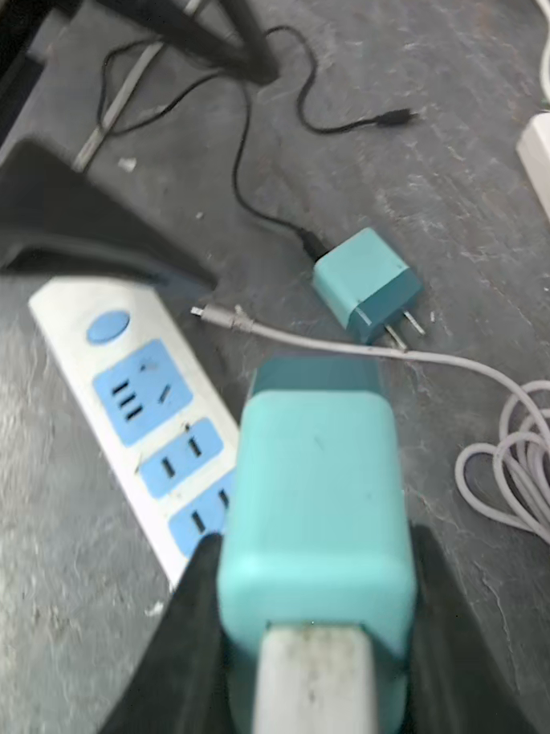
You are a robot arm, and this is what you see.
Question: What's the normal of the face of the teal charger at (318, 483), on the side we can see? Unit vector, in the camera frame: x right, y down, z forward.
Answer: [-0.03, -0.77, -0.64]

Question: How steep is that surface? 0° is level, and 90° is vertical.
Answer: 32°.

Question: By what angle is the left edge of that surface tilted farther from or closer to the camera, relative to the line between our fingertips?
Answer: 0°.

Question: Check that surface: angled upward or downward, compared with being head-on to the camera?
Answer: Upward.

